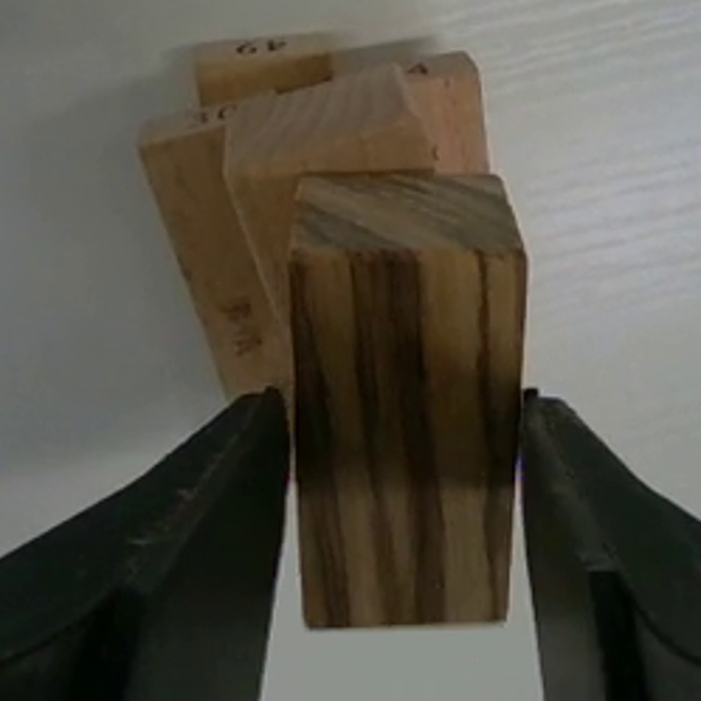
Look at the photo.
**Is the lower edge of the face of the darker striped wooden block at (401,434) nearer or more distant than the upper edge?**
More distant

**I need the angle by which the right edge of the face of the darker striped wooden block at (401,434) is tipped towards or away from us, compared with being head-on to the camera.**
0°

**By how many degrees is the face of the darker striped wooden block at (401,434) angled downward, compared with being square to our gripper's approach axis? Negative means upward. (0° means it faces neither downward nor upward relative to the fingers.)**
-25

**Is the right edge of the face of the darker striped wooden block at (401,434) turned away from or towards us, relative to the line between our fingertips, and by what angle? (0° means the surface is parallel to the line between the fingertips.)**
Away from us by 2°

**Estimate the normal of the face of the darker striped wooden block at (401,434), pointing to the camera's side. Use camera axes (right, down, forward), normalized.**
(-0.04, 0.48, -0.88)

